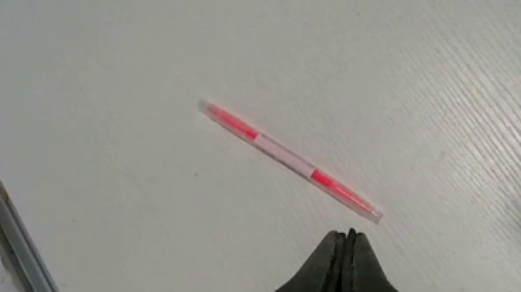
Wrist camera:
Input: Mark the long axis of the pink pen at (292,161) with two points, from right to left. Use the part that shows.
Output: (381,217) and (200,103)
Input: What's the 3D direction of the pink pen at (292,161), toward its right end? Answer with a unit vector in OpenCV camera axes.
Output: x=0.76, y=0.49, z=-0.44
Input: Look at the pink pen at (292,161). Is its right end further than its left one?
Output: no
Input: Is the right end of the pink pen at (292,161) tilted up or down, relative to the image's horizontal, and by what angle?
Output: down by 32 degrees
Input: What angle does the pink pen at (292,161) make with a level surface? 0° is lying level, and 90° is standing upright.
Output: 0 degrees
